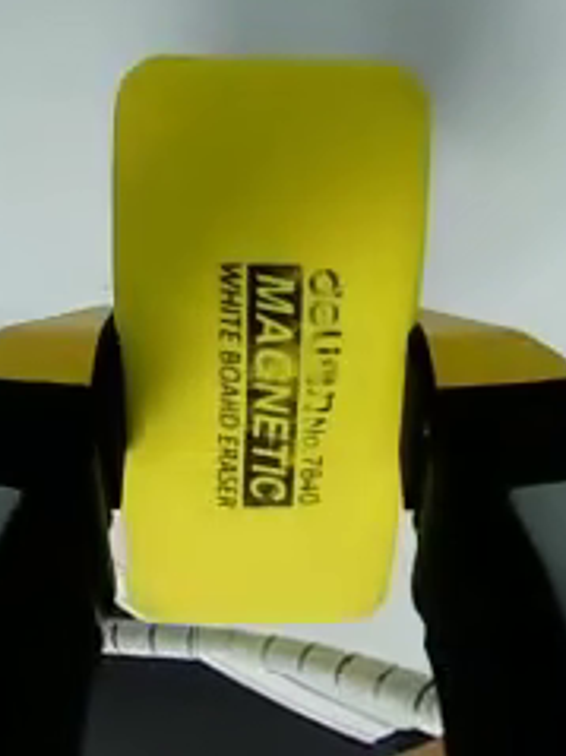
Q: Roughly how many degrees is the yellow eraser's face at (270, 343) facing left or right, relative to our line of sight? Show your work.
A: Normal (right, down, forward): x=0.05, y=0.37, z=-0.93
Result: Right by 2°
